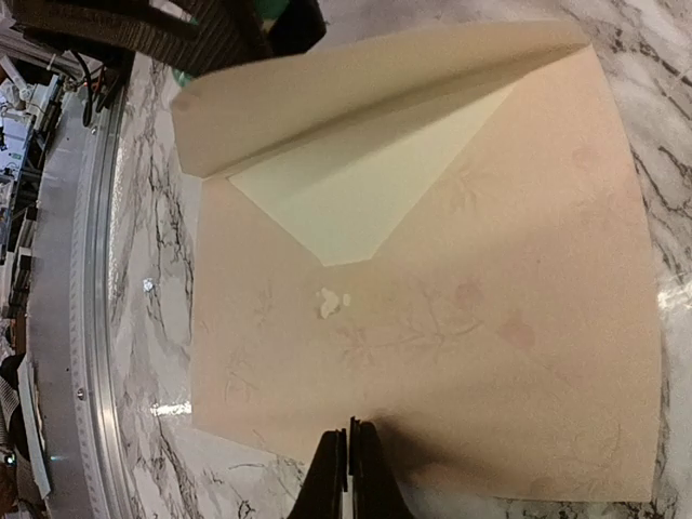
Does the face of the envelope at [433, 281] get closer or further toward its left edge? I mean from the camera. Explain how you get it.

Normal (right, down, forward): [-0.57, -0.15, -0.81]
Result: further

